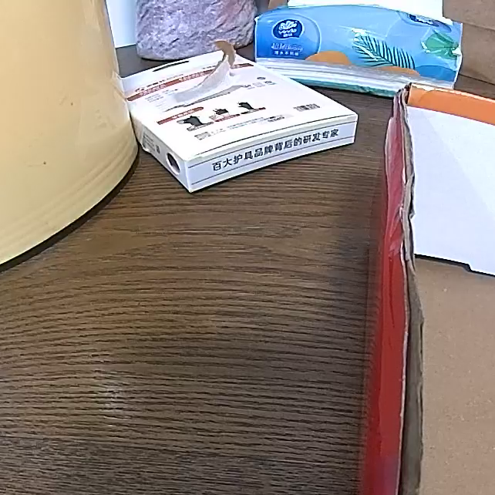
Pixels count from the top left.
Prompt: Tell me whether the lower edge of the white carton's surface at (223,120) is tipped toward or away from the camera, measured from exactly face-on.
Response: Toward.

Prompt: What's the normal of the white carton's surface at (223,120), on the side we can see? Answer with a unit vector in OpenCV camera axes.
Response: x=-0.06, y=-0.73, z=-0.68

